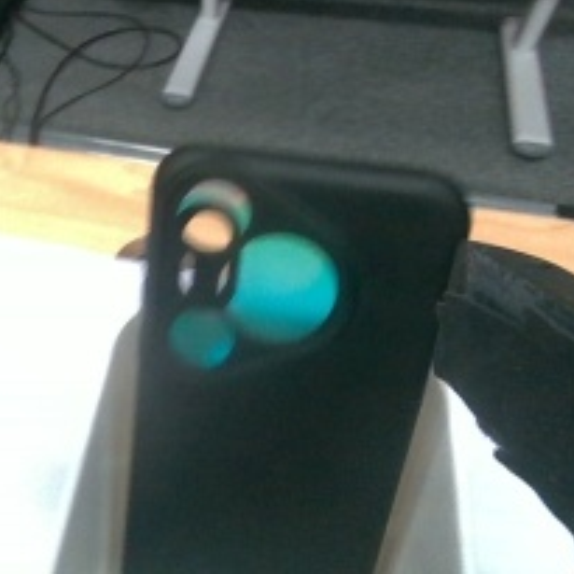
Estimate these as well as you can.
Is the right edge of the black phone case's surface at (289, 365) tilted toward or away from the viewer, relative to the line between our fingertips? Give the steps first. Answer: Normal (right, down, forward): [0.08, 0.40, -0.91]
Line between the fingertips: [0.96, -0.01, 0.27]
Result: toward
